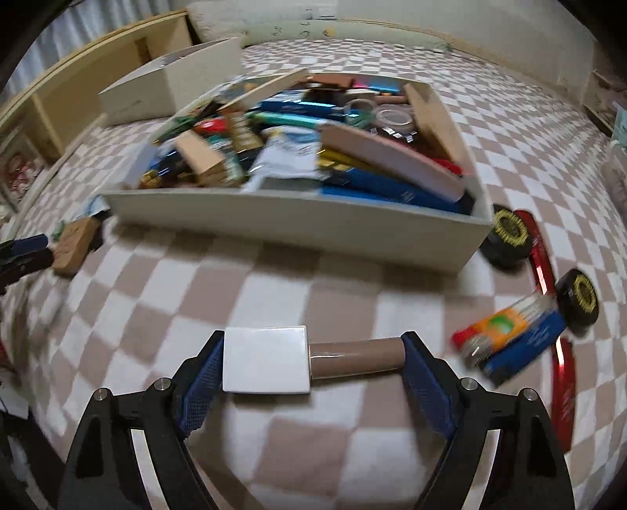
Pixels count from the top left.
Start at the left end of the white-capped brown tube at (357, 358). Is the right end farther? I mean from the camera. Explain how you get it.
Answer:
Ends: right (404, 351); left (310, 362)
Axis, left to right (right, down, forward): [0.99, -0.02, 0.13]
Result: yes
